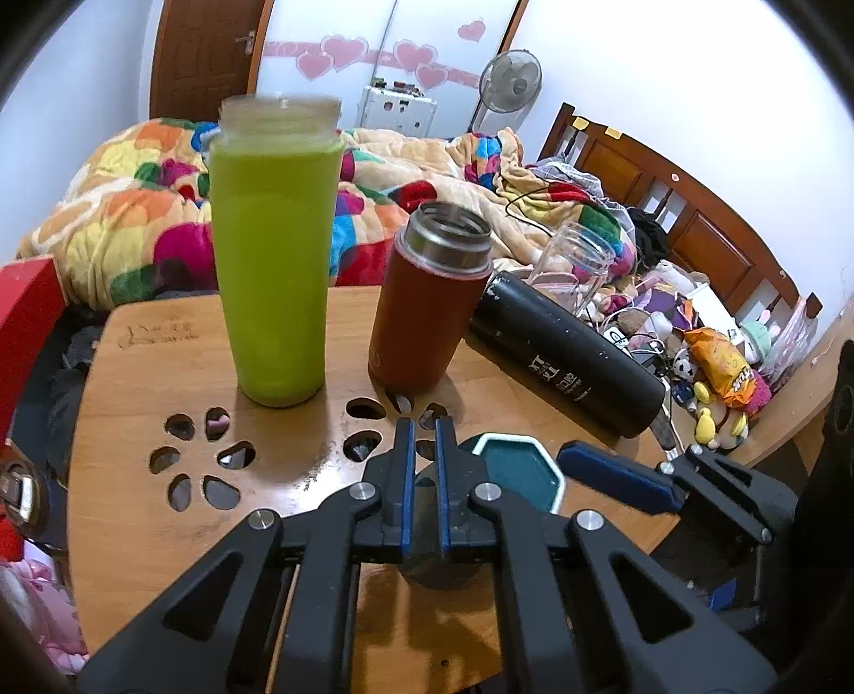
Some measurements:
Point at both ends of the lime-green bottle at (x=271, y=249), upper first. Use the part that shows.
(x=280, y=94) and (x=287, y=406)
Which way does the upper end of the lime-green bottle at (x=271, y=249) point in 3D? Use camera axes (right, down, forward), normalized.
x=0.23, y=-0.70, z=-0.68
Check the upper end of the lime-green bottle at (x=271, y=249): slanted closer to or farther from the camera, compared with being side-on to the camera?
closer to the camera
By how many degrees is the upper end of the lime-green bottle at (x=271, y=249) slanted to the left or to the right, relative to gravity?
to the left by 1°
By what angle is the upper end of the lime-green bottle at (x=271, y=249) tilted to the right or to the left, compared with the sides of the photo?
to the left by 1°
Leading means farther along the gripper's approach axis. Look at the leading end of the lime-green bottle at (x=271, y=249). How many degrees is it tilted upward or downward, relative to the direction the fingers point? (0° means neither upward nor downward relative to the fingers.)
downward by 62°
